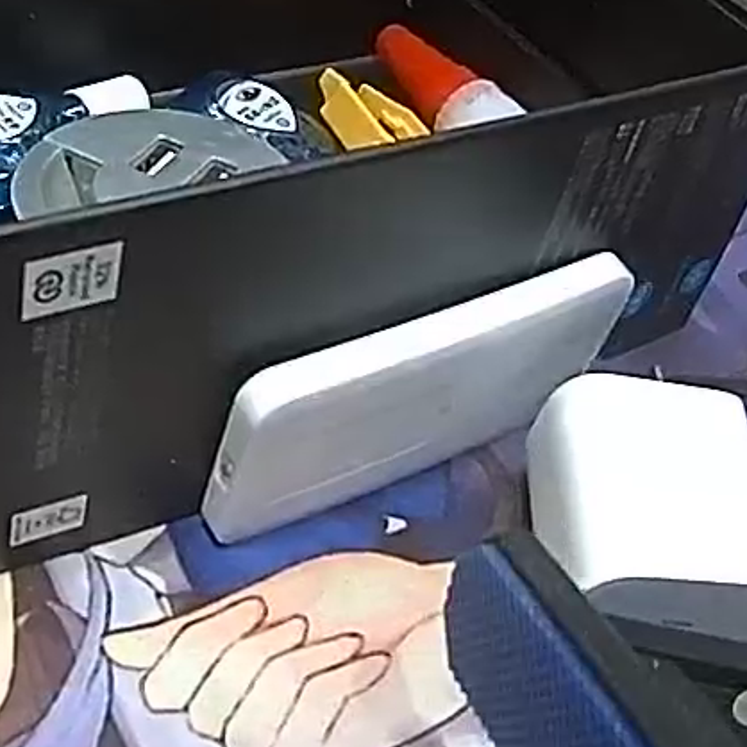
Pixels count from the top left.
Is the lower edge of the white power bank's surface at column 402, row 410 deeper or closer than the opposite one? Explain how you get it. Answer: Normal (right, down, forward): [0.55, 0.68, -0.48]
Result: Deeper.
